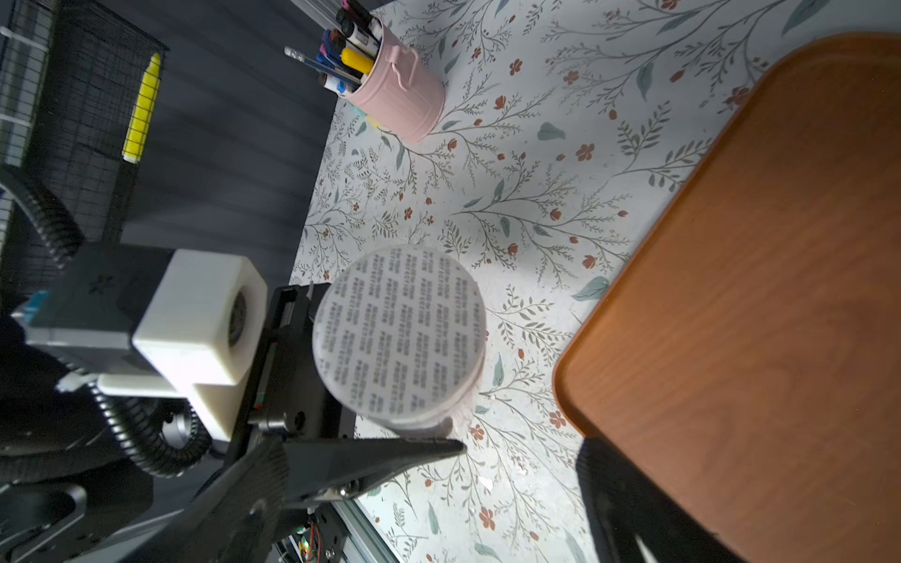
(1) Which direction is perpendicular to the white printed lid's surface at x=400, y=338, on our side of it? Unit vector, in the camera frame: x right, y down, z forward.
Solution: (-0.01, -0.47, -0.88)
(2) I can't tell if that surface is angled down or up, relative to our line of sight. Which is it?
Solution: Up
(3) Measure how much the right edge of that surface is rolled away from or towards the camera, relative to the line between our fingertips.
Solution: 3° towards the camera
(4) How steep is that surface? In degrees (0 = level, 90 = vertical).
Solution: 40°
